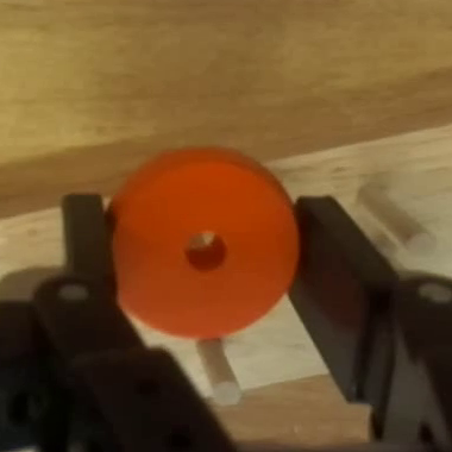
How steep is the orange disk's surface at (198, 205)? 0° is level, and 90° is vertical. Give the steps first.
Normal (right, down, forward): [0.20, 0.22, -0.95]
Up: [0.21, 0.36, -0.91]
Result: 8 deg
